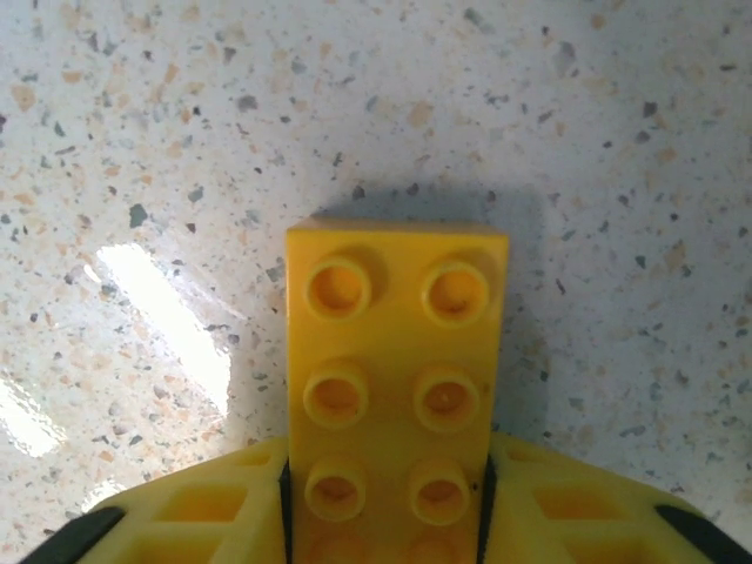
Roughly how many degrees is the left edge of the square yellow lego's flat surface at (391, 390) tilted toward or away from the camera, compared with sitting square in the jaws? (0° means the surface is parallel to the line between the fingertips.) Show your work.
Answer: Normal (right, down, forward): [-0.03, 0.23, -0.97]
Line between the fingertips: [1.00, -0.01, -0.01]
Result: 1° away from the camera
